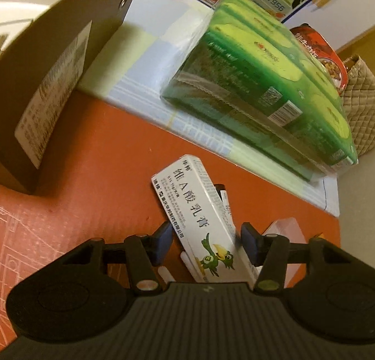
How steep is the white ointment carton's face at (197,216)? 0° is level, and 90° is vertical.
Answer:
54°.
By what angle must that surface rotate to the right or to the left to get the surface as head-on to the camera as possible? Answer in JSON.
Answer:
{"turn": "right", "degrees": 24}
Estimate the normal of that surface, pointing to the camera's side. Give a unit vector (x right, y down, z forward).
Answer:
[-0.45, -0.13, -0.89]
